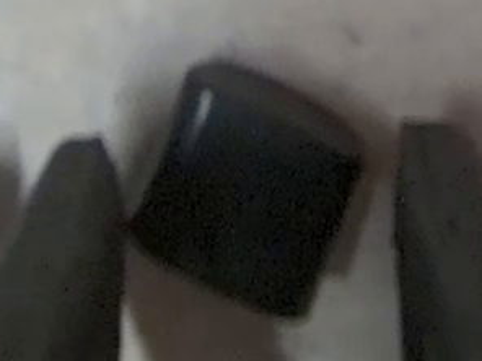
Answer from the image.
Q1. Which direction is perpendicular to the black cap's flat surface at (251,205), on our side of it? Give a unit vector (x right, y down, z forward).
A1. (-0.10, 0.41, -0.91)

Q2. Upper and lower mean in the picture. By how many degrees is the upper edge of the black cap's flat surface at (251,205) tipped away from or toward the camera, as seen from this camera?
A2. 25° toward

